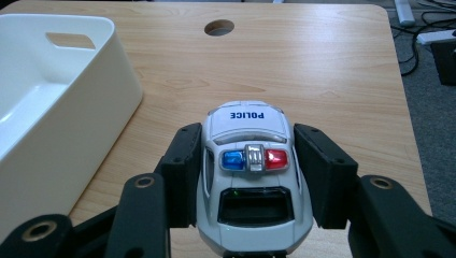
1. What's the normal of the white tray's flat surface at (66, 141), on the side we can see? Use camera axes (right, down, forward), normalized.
(0.96, 0.24, -0.12)
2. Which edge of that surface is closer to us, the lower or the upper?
upper
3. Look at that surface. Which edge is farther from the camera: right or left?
right
